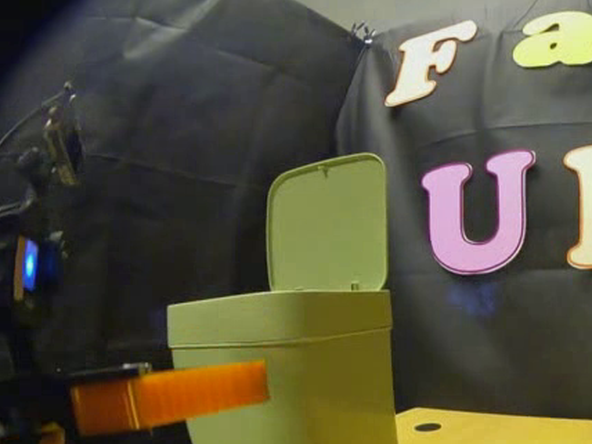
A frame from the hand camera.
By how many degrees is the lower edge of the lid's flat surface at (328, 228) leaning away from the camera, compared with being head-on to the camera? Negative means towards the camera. -4
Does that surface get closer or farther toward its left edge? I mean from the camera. Farther
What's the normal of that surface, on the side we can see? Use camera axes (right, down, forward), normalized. x=-0.66, y=-0.06, z=-0.74
